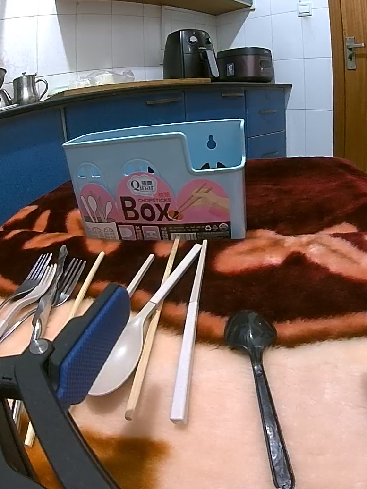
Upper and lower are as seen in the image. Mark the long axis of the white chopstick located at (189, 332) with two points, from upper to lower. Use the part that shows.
(205, 239) and (177, 423)
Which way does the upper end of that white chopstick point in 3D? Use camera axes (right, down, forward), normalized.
[0.16, -0.50, 0.85]
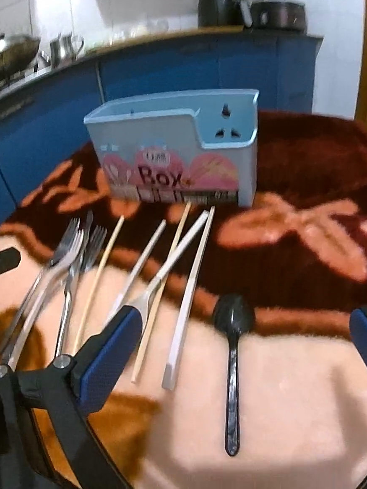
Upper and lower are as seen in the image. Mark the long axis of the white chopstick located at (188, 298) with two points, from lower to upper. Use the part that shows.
(167, 389) and (213, 206)
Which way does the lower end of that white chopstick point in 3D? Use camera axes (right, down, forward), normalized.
[-0.25, 0.73, -0.64]
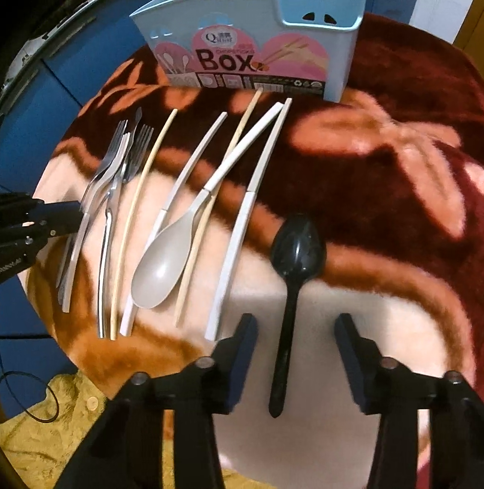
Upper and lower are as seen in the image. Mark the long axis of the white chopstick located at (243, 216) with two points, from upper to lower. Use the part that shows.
(289, 98) and (210, 340)
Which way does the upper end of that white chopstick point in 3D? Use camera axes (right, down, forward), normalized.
[0.28, -0.94, 0.17]
